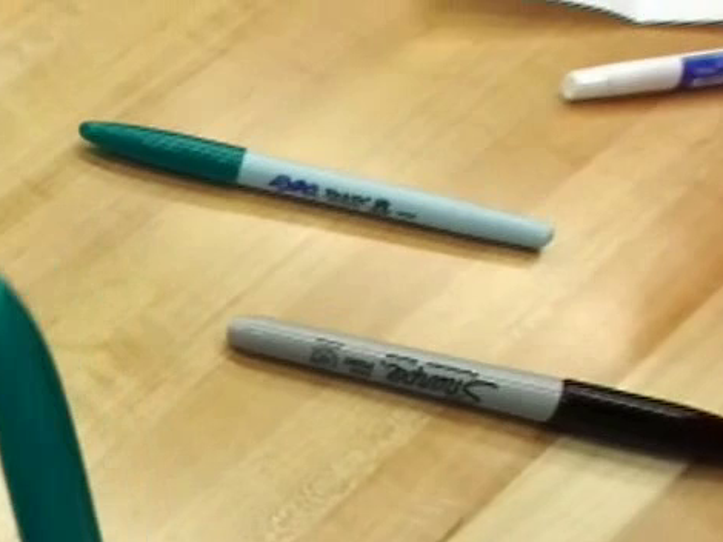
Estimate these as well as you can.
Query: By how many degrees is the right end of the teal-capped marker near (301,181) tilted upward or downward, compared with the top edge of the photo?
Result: 13 deg down
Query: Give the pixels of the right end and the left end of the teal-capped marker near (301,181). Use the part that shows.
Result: (551,239) and (79,129)
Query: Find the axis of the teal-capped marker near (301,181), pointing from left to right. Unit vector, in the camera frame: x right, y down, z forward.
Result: [0.95, 0.31, 0.05]
